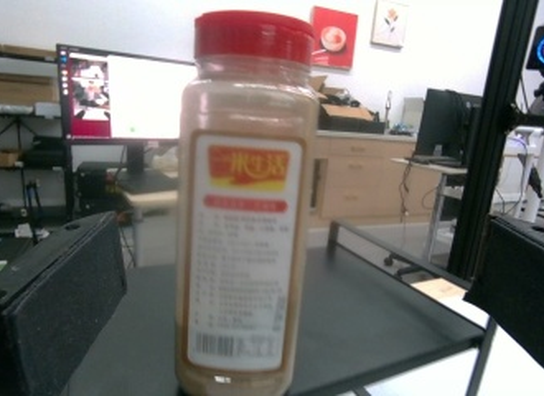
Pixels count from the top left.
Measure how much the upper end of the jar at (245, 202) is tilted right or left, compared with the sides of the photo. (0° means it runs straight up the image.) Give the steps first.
Ends: upper (261, 12); lower (230, 395)
Result: Right by 5°.
